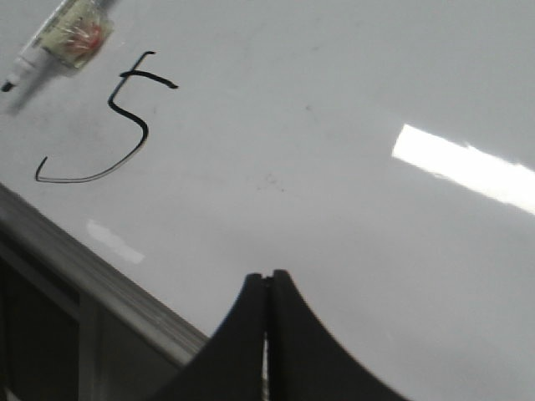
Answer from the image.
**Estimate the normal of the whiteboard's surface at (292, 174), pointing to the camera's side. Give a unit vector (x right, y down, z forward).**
x=-0.22, y=-0.28, z=-0.94

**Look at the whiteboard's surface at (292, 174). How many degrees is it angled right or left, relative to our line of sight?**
left by 10 degrees

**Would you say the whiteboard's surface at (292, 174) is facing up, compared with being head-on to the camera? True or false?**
true

